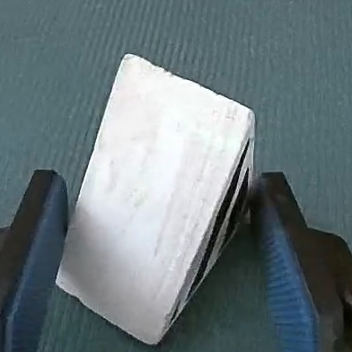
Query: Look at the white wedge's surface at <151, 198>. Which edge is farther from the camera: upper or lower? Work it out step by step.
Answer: Normal (right, down, forward): (-0.40, 0.18, -0.90)
Result: Lower
